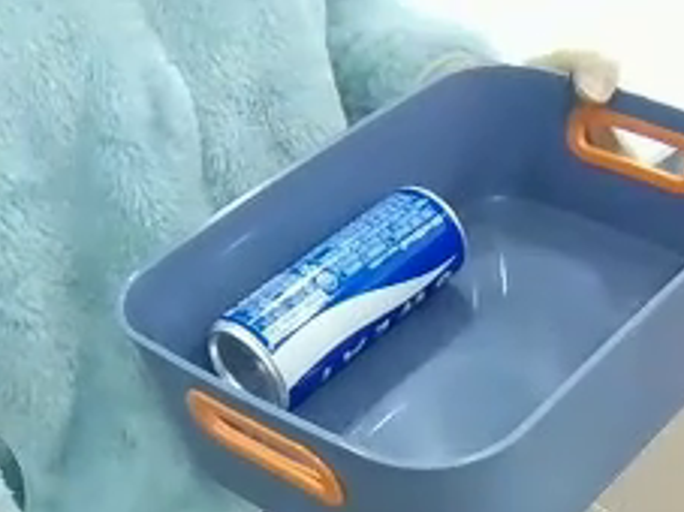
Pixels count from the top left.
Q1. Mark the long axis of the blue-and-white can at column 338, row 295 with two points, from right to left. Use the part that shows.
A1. column 450, row 208 and column 229, row 385

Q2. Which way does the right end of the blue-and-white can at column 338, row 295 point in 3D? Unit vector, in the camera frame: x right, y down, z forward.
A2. (0.67, -0.54, 0.51)

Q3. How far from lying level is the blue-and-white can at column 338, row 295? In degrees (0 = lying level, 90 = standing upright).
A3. 1 deg

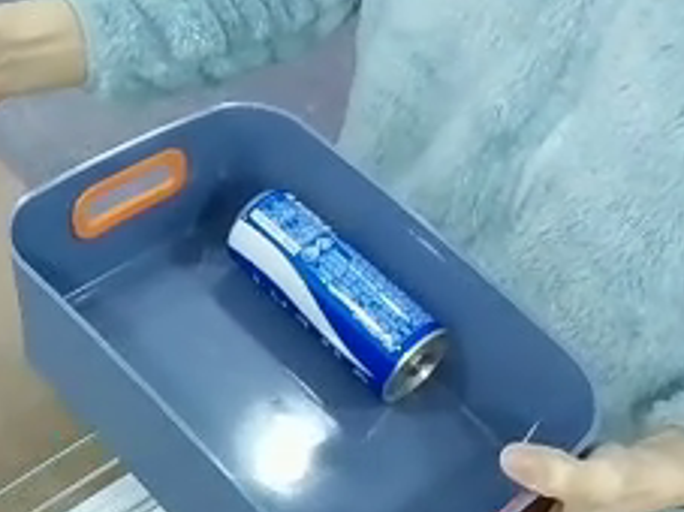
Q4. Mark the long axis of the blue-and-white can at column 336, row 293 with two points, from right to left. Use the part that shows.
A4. column 430, row 375 and column 239, row 214

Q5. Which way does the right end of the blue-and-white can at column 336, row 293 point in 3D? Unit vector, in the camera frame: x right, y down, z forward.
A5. (0.71, 0.58, -0.39)

